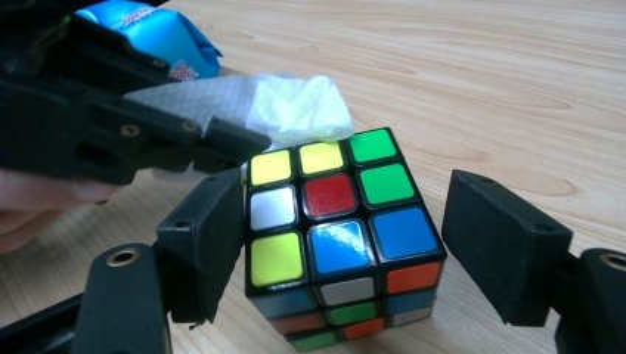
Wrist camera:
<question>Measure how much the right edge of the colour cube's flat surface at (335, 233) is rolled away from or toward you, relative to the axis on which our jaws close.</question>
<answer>9° toward me.</answer>
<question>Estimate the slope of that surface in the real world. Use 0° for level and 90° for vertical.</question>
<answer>5°.</answer>
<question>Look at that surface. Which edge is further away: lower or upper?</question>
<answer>The upper edge.</answer>
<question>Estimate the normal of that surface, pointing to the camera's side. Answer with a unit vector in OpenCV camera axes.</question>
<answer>[-0.15, -0.60, -0.79]</answer>
